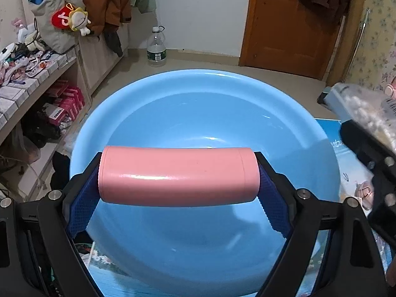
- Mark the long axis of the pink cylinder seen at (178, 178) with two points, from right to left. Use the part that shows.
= (259, 174) and (98, 173)
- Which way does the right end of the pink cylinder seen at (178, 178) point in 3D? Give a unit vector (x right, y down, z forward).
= (0.99, 0.00, 0.17)
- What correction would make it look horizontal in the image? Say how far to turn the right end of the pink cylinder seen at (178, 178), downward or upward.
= 0°
